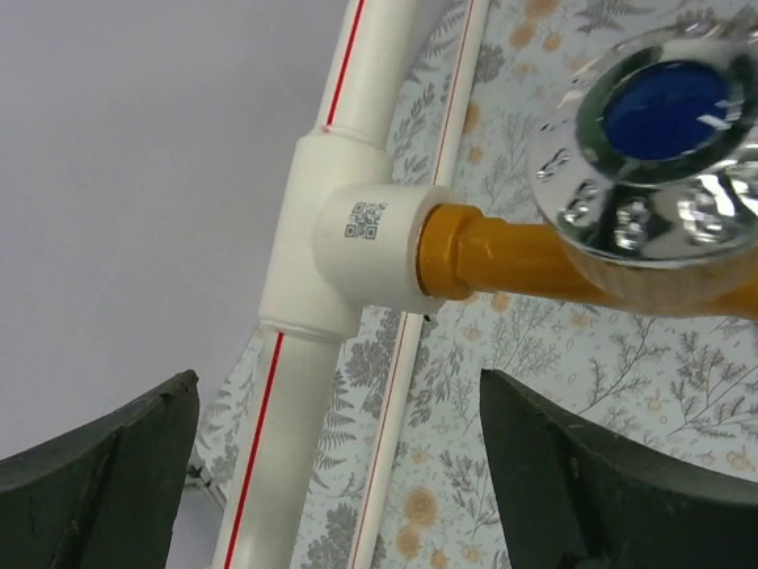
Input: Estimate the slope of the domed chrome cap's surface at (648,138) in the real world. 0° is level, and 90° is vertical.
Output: 2 degrees
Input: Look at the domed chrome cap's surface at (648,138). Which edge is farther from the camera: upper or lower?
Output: upper
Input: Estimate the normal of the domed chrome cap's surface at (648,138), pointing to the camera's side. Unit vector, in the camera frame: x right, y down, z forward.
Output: [-0.52, -0.23, -0.82]
